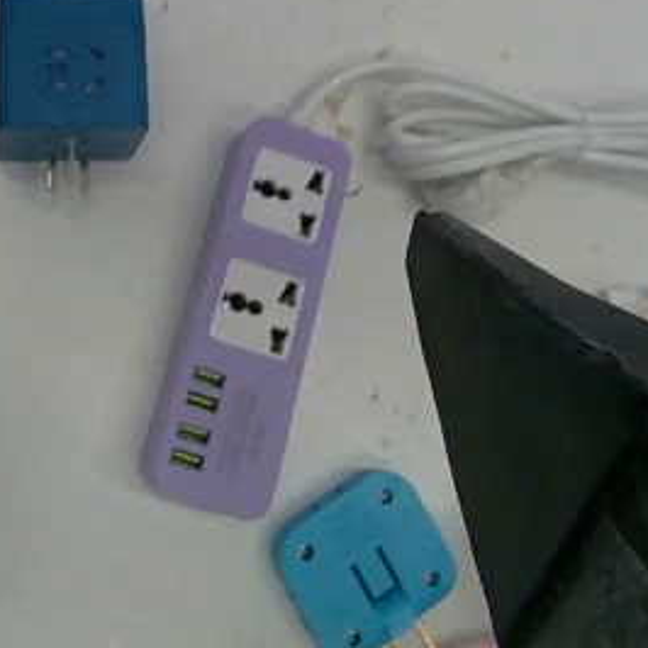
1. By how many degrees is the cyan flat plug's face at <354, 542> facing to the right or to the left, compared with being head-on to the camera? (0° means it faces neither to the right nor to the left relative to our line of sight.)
19° right.
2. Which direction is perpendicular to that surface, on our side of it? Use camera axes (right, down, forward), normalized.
[0.29, -0.08, -0.95]
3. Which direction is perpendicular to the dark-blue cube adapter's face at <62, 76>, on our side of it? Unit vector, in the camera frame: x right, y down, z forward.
[0.32, 0.04, -0.95]
